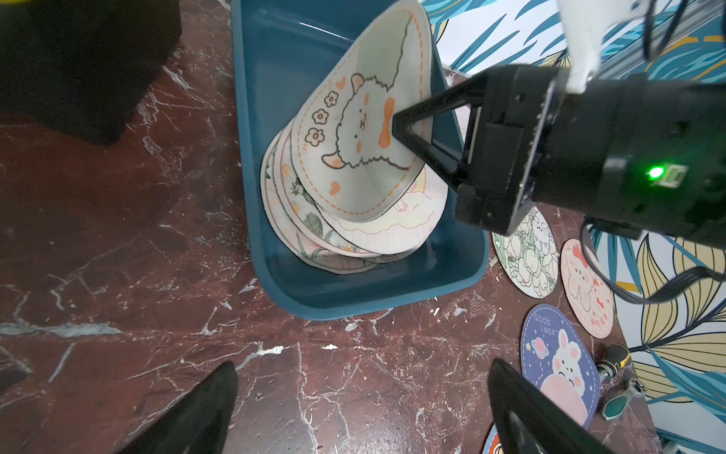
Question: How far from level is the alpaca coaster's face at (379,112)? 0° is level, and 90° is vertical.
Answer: 81°.

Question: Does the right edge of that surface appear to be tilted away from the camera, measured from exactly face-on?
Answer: No.

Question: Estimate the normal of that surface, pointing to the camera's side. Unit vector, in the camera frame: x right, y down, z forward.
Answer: x=-0.77, y=0.07, z=-0.63

